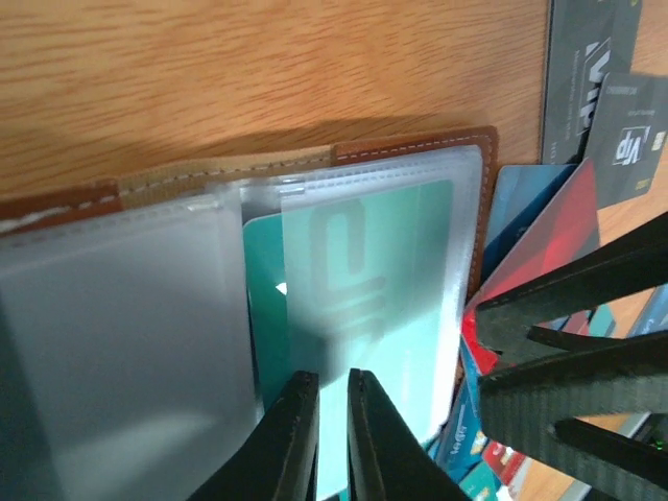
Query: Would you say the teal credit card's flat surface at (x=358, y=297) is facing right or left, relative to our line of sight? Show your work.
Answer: Normal (right, down, forward): x=0.57, y=0.32, z=-0.75
Result: right
